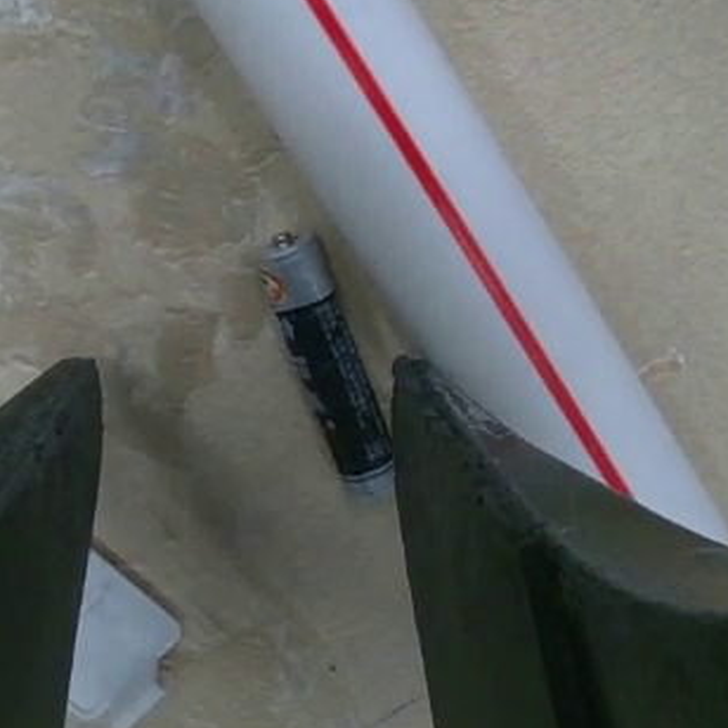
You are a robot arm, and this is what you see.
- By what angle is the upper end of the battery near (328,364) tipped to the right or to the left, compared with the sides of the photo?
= left by 20°
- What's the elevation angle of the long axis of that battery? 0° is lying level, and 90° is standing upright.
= 1°
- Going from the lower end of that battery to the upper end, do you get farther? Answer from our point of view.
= no
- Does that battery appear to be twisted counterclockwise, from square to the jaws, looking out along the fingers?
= yes
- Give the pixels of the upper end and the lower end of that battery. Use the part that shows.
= (279,233) and (379,500)
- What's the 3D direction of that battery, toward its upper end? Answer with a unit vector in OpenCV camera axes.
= (-0.32, -0.89, -0.34)
